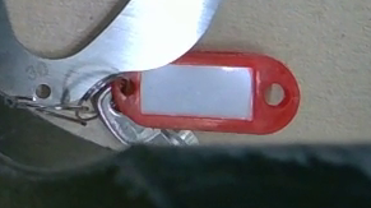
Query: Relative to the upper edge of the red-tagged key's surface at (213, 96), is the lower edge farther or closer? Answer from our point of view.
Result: Farther.
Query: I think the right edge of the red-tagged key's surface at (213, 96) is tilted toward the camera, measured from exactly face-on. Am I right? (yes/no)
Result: No.
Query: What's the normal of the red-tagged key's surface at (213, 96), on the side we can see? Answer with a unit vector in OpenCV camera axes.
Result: [0.39, 0.24, -0.89]
